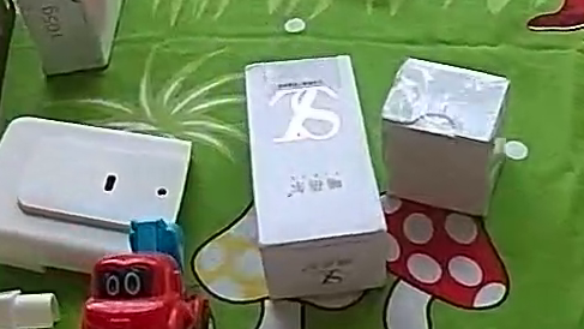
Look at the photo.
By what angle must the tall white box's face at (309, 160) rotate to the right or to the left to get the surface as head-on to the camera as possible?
Turn it 4 deg right.
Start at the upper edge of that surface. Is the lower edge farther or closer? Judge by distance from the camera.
Closer.
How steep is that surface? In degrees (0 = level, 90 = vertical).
3 deg.
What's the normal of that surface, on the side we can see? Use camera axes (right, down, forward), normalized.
[-0.07, -0.62, -0.78]
